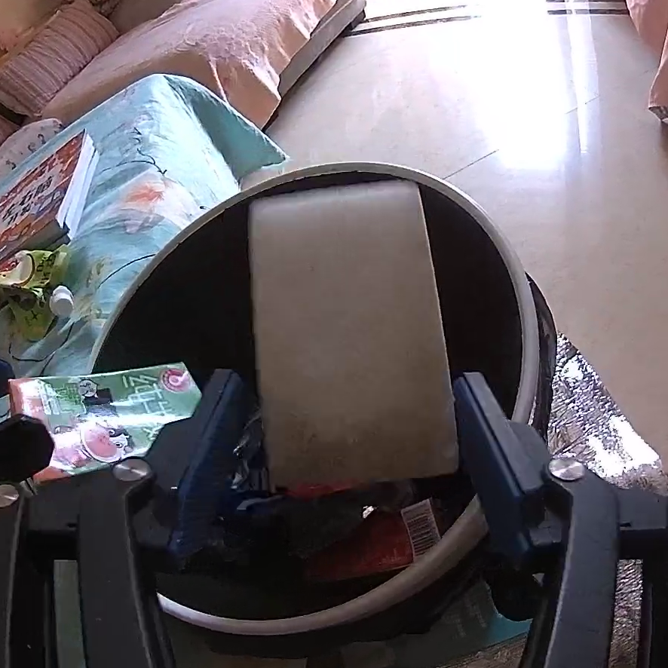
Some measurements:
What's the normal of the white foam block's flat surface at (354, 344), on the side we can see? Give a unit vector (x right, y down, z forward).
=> [-0.09, -0.14, -0.99]
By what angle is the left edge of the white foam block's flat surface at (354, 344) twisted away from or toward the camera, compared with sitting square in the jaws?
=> Away from the camera by 5 deg
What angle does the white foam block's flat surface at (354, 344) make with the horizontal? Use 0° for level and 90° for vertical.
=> 30 deg
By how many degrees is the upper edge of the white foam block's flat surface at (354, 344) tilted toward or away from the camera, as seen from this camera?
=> Away from the camera by 7 deg
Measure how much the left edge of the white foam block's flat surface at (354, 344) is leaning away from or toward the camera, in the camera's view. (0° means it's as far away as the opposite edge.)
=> Away from the camera by 3 deg
